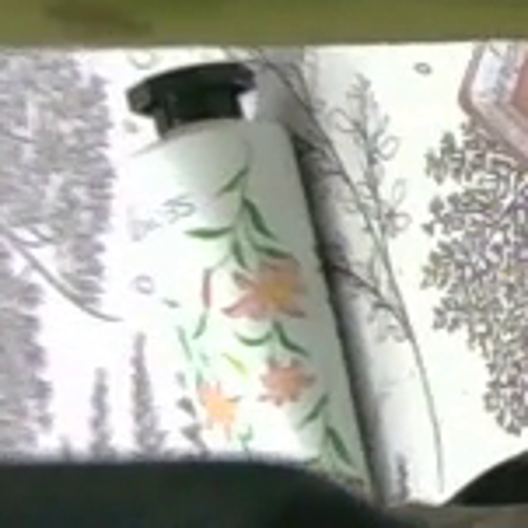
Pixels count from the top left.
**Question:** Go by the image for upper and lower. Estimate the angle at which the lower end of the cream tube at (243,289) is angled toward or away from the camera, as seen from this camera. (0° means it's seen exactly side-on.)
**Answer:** toward the camera by 10°

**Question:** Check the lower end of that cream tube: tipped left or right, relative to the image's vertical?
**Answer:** right

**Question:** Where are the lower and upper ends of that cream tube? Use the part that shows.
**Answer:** (310,510) and (177,67)

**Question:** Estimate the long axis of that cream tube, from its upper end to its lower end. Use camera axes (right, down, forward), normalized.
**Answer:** x=0.28, y=0.94, z=-0.18

